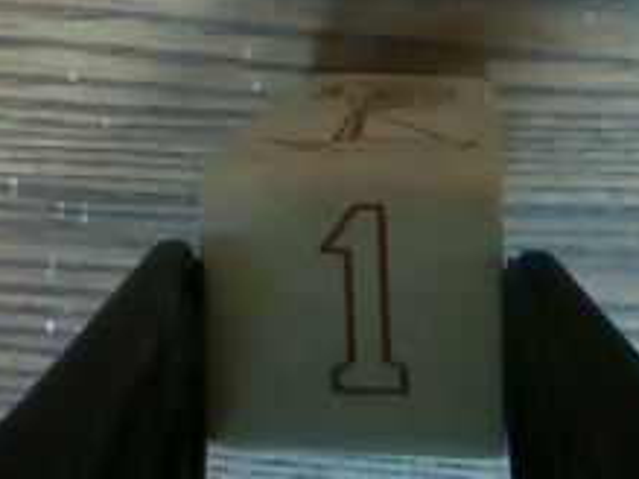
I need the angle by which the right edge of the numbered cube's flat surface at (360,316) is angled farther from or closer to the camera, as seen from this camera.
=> Closer by 4 degrees
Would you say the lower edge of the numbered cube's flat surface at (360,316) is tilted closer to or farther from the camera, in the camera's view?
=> Farther
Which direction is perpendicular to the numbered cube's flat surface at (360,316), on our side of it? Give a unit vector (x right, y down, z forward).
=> (-0.11, 0.20, -0.97)
